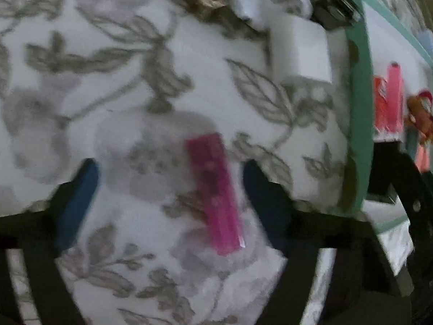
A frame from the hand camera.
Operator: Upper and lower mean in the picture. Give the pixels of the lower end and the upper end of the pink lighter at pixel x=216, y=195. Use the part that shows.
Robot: x=229, y=254 and x=201, y=136
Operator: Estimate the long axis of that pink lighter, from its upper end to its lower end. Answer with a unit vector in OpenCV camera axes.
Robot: [0.24, 0.95, 0.21]
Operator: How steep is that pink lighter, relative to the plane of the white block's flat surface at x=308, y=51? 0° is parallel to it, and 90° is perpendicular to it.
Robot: 2°.
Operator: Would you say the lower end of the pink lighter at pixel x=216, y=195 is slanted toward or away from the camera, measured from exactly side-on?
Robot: Away.
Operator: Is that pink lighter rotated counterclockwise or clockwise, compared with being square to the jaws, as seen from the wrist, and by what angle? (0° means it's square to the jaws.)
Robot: Counterclockwise by 16°.
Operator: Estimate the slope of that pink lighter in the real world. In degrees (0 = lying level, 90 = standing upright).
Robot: 0°.
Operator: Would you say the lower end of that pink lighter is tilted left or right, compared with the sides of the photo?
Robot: Right.
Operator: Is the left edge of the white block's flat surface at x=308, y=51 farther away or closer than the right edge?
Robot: Closer.
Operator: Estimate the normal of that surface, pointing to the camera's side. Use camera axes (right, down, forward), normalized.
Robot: [0.35, 0.16, -0.92]
